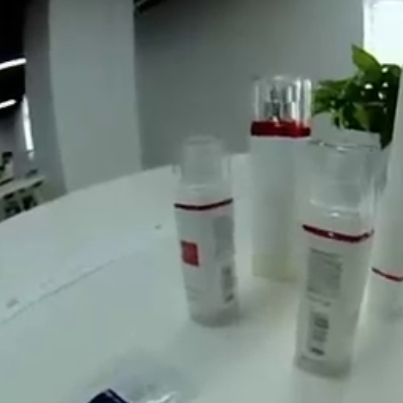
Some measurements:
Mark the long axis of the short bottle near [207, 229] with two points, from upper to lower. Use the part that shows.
[204, 135] and [212, 325]
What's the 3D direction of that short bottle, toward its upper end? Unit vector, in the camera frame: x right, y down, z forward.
[-0.05, -0.99, -0.13]
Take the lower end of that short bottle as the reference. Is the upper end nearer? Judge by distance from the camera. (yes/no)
yes
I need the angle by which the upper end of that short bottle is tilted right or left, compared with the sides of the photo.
left by 2 degrees
